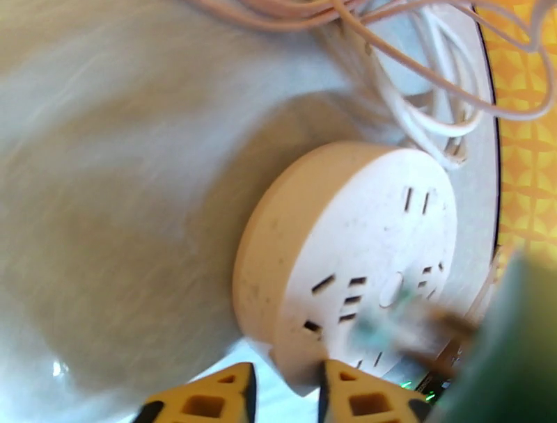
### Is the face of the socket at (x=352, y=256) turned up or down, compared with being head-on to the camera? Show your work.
Normal (right, down, forward): [0.51, 0.20, -0.84]
Result: Down

